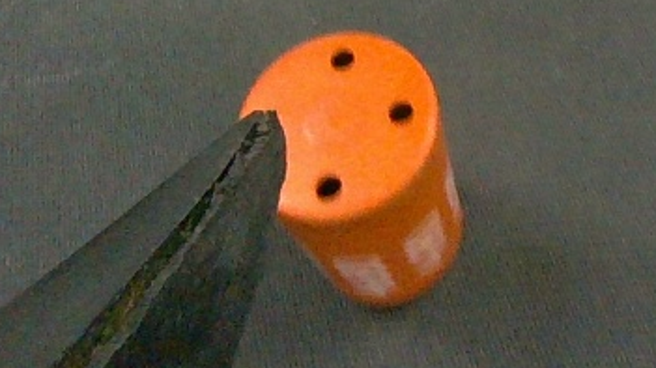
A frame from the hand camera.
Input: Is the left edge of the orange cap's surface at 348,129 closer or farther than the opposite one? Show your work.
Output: Normal (right, down, forward): (-0.19, -0.36, -0.91)
Result: Farther.
